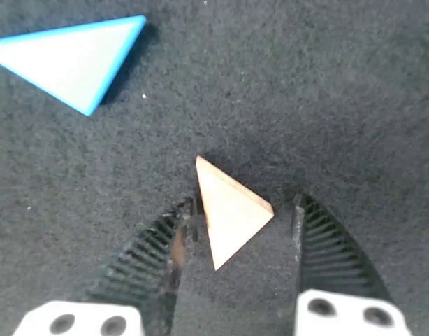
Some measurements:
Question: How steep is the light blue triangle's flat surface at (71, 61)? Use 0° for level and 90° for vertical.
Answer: 2 degrees

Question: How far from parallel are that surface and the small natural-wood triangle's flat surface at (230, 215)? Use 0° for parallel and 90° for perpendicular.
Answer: 1 degree

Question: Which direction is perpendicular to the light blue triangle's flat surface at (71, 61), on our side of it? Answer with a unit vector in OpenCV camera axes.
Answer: (-0.03, 0.41, -0.91)

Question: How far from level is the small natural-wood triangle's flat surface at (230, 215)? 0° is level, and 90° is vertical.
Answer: 2 degrees

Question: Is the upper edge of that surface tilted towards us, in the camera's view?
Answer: Yes

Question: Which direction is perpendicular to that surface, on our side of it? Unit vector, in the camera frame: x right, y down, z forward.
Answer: (-0.03, 0.42, -0.91)

